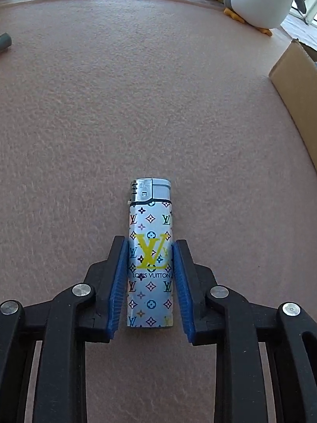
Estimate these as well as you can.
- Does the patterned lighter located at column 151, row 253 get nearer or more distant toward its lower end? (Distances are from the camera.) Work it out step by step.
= Ends: lower column 149, row 327; upper column 153, row 178
Axis, upper to lower (right, down, forward): (-0.01, 0.94, -0.34)
Result: nearer
